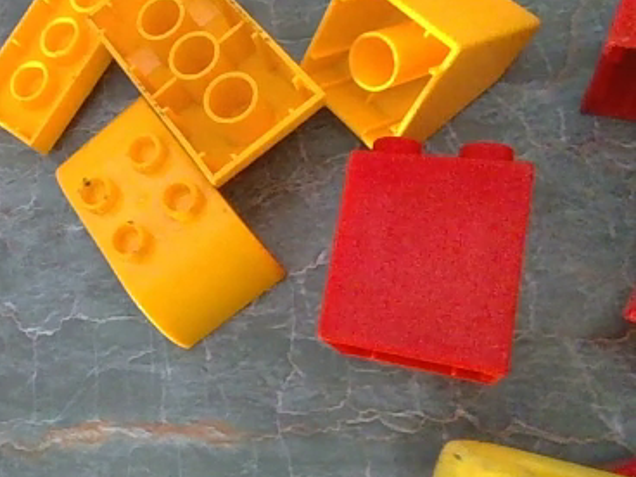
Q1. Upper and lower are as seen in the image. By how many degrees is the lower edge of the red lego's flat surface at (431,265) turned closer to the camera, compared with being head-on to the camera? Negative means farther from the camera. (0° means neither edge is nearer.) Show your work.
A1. Normal (right, down, forward): x=-0.15, y=-0.22, z=-0.96
Result: 10

